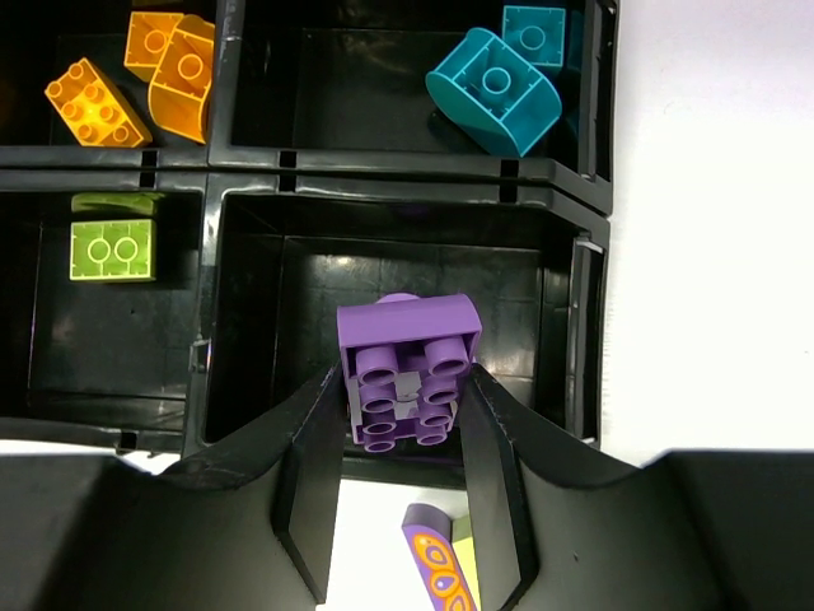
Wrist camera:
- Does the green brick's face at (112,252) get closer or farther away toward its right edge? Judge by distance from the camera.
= Closer.
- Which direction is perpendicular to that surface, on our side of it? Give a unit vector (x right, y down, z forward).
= (-0.09, -0.01, -1.00)
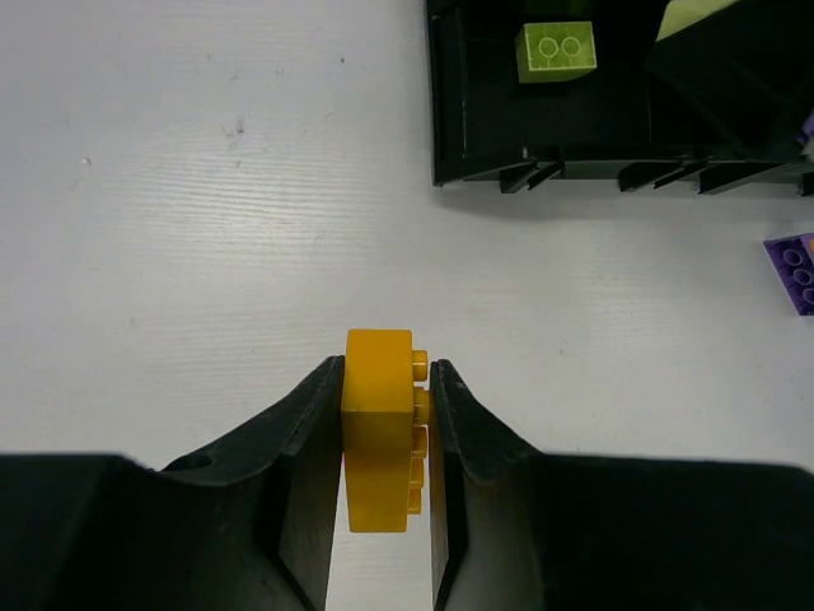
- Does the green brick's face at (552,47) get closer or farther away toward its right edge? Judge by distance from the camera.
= Farther away.
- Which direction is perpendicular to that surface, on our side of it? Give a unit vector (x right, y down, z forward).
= (0.14, 0.03, -0.99)
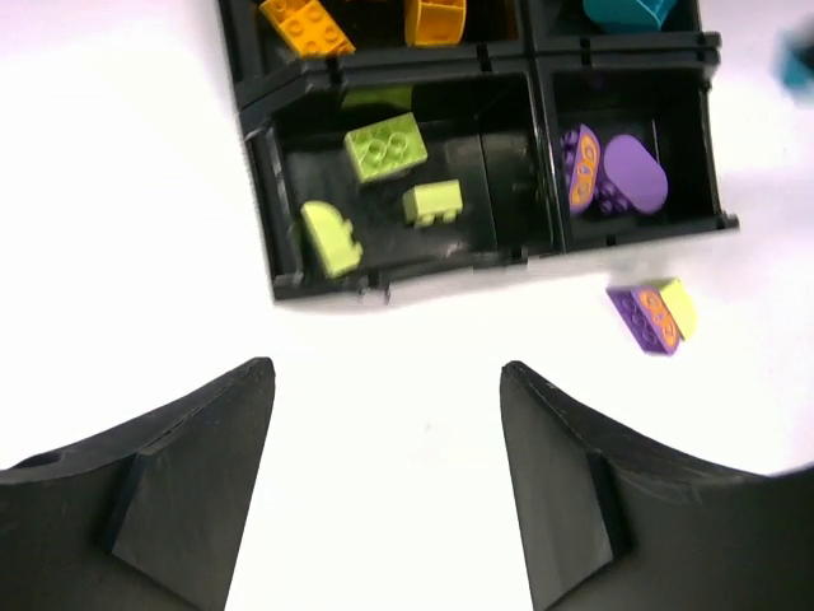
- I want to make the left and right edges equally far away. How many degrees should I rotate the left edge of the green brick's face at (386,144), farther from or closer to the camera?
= Turn it farther from the camera by 13 degrees.
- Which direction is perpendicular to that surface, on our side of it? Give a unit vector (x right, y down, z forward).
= (0.25, 0.06, -0.97)
